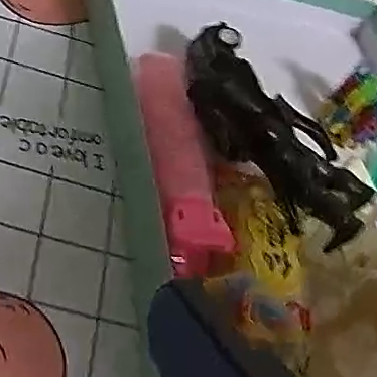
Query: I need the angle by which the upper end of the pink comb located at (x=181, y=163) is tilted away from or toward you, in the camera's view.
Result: away from me by 34°
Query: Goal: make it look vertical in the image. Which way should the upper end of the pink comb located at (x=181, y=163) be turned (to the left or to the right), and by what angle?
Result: turn it to the right by 14°
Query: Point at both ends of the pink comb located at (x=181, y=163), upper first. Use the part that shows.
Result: (x=150, y=52) and (x=205, y=275)
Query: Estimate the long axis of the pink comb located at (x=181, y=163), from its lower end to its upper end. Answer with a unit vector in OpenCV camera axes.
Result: [-0.21, -0.84, 0.50]
